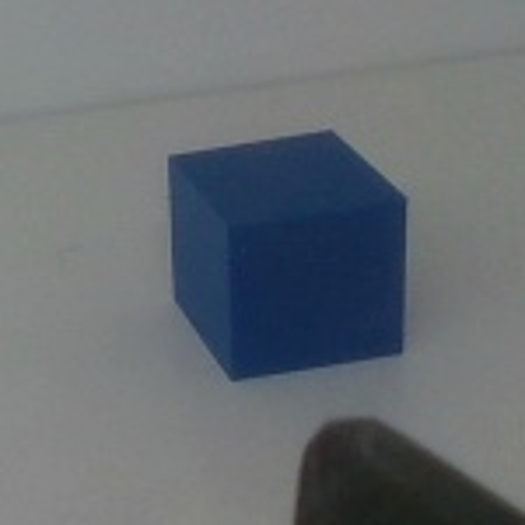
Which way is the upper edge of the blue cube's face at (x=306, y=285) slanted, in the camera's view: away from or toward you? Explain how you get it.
Normal (right, down, forward): (0.35, 0.49, -0.80)
Result: toward

